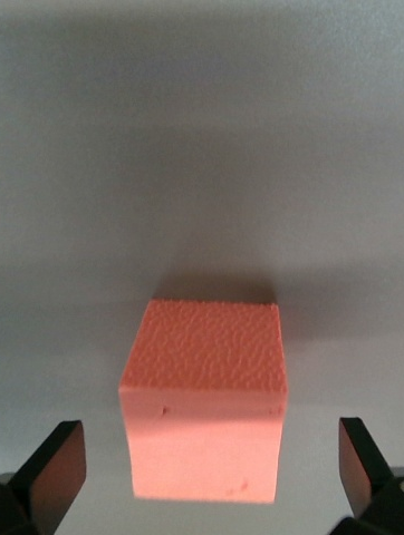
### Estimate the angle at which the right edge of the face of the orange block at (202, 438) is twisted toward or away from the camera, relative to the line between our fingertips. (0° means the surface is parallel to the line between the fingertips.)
toward by 3 degrees

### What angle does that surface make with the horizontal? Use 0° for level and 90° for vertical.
3 degrees

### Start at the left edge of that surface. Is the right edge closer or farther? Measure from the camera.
closer

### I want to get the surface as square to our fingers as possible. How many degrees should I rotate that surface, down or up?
turn it up by 19 degrees

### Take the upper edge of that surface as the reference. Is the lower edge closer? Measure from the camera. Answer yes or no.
no

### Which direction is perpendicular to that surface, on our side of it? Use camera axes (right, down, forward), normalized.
x=-0.12, y=0.43, z=-0.90

